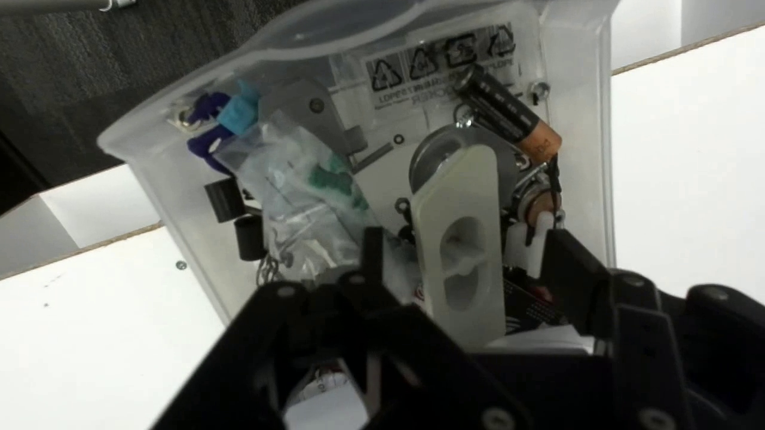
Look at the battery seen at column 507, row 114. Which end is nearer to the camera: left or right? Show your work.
Ends: left column 461, row 73; right column 553, row 156
Axis, right to left (right, down, forward): (-0.78, -0.58, -0.24)
Result: Left.
